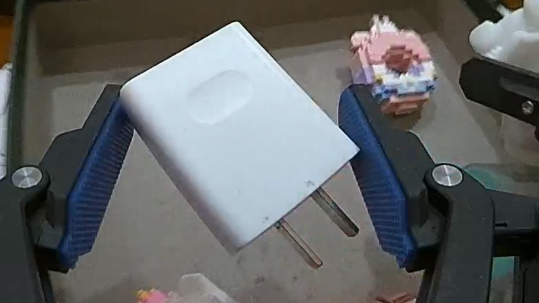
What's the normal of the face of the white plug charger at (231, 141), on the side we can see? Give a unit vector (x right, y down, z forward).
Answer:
(0.16, -0.37, -0.92)
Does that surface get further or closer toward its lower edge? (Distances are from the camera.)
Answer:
Closer
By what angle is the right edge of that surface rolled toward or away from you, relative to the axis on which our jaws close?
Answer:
4° away
